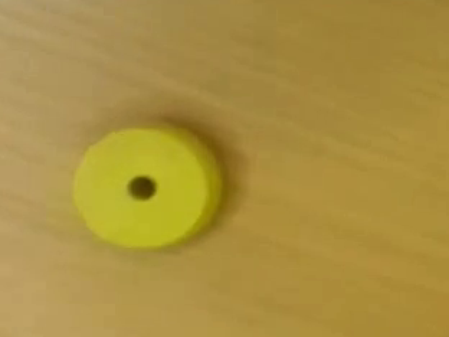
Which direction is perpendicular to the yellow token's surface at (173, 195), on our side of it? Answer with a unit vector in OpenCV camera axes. x=-0.43, y=0.09, z=-0.90
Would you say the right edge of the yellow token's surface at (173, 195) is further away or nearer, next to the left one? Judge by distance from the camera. Nearer.
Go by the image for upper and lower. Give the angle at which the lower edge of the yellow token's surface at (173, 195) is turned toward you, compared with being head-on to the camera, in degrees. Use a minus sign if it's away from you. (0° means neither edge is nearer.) -7
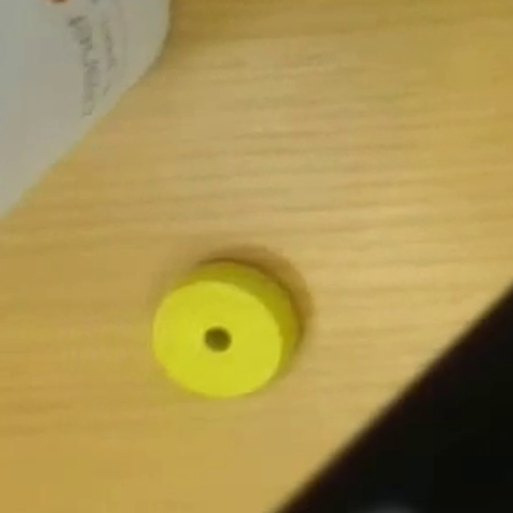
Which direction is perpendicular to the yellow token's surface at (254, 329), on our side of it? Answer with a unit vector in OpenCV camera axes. x=-0.42, y=0.45, z=-0.79
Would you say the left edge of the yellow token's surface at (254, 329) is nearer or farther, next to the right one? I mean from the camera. Farther.
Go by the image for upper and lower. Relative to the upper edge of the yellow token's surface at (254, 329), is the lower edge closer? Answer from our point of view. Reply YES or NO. NO
